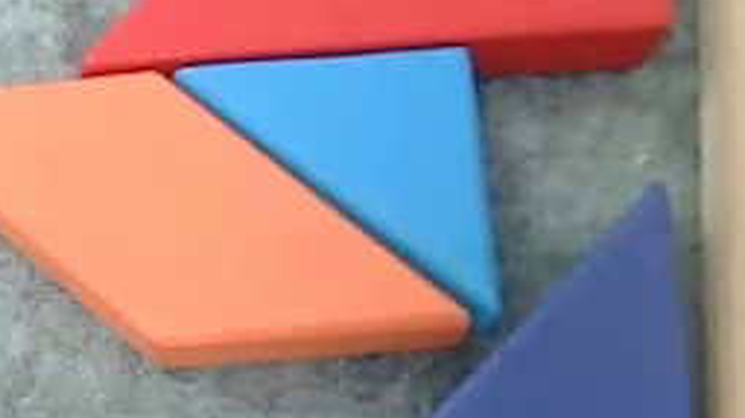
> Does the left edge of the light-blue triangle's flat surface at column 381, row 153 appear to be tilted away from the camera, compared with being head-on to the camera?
No
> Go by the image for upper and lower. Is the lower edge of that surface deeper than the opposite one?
No
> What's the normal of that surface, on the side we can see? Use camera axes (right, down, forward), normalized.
x=0.16, y=-0.46, z=-0.87
